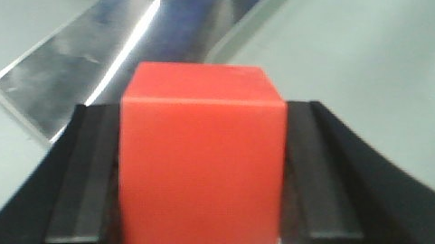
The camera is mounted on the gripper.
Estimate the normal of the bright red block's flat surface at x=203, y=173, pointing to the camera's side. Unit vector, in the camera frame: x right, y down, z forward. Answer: (0.13, 0.45, -0.88)
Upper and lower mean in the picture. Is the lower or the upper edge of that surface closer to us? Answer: Upper
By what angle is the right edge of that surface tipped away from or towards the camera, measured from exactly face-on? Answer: 7 deg away
